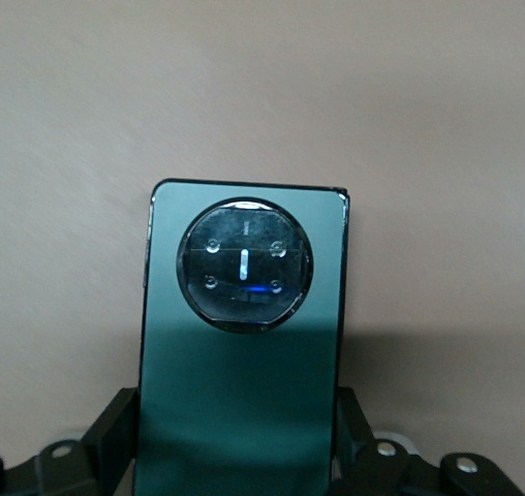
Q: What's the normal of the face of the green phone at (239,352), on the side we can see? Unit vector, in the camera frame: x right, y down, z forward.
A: x=0.02, y=-0.01, z=-1.00
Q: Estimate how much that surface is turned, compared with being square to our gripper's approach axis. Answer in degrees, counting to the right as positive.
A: 1
